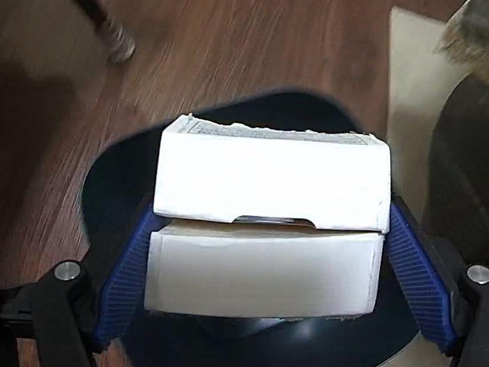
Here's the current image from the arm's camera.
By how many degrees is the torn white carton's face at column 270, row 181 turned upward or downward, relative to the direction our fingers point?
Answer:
upward by 34 degrees
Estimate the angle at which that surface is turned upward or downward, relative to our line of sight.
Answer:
upward by 6 degrees
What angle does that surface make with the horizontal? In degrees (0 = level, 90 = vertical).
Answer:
10 degrees
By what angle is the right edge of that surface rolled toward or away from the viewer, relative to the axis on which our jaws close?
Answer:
away from the viewer by 3 degrees
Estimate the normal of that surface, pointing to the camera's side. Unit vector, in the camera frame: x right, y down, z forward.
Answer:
x=0.00, y=-0.10, z=-0.99
